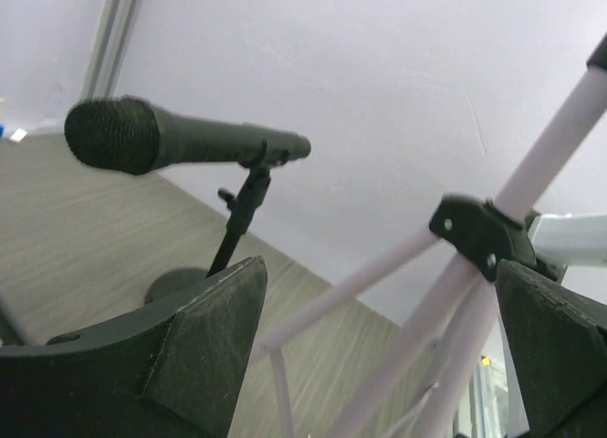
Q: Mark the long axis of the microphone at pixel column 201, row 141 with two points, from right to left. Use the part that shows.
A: column 310, row 149 and column 64, row 131
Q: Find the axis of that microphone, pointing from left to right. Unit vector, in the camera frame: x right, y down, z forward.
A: [0.50, -0.13, 0.86]
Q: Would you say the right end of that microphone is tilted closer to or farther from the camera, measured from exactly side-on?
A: farther
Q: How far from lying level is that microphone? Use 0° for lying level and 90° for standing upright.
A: 3°
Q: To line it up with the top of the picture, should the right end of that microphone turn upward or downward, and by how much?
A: turn it up by 4°
